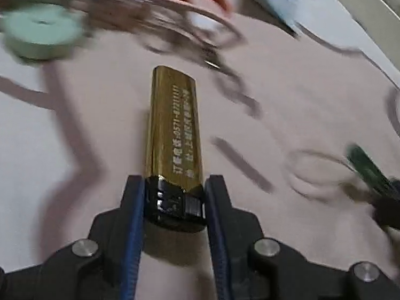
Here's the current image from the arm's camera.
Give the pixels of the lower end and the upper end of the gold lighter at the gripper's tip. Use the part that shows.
(173, 232) and (175, 65)
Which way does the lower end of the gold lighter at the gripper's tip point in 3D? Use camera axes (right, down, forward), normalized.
[0.04, 0.82, -0.57]
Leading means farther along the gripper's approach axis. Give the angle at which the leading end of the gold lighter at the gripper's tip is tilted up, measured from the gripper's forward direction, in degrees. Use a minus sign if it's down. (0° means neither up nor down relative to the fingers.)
32
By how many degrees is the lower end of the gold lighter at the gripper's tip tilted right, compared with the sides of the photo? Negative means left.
-1
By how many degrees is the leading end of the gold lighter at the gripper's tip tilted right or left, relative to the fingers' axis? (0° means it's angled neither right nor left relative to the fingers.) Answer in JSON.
{"direction": "right", "degrees": 1}
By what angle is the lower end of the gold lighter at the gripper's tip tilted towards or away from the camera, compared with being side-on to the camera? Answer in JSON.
{"direction": "towards", "degrees": 38}
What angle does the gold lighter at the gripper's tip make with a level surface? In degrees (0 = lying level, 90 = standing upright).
1 degree.
